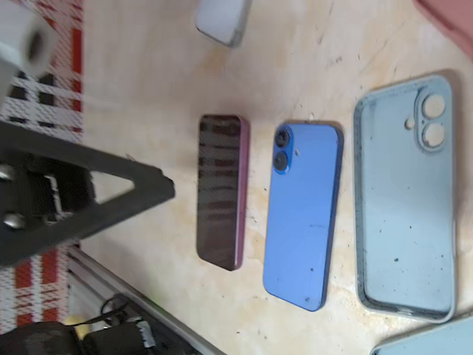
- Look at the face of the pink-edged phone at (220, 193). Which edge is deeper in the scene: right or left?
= left
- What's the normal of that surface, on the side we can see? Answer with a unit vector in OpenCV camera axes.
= (-0.78, -0.03, -0.62)
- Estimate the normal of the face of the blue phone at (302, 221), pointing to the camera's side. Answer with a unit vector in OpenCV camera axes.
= (-0.79, -0.05, -0.60)
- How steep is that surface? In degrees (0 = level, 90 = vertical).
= 0°
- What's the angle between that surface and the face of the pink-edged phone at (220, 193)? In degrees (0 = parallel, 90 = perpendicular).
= 2°
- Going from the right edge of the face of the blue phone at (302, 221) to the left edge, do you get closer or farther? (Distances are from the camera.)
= farther
